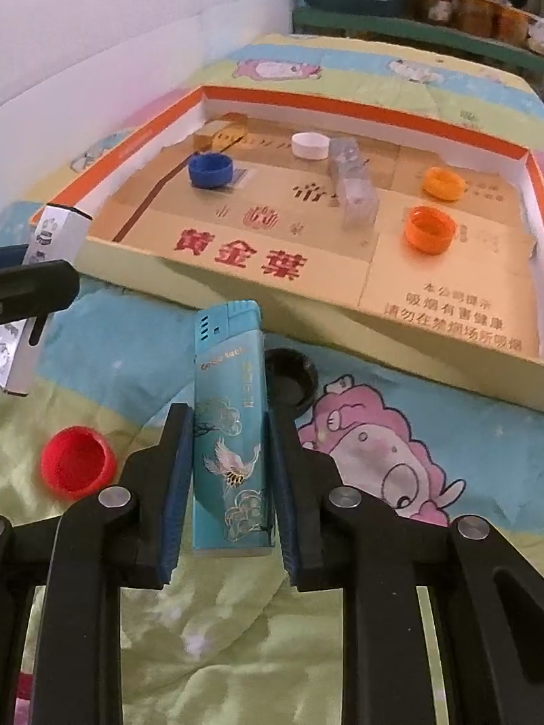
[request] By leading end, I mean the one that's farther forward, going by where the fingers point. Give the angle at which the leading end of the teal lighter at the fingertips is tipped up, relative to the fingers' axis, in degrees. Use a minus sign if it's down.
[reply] 39
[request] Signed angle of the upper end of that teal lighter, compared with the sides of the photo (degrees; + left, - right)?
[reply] 0
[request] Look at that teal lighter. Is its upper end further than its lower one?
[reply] yes
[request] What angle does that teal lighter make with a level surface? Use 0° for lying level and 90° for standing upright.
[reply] 5°
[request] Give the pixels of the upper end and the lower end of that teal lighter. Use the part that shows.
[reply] (x=230, y=300) and (x=230, y=554)
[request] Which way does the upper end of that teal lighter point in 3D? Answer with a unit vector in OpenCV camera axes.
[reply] [-0.05, -0.88, 0.47]
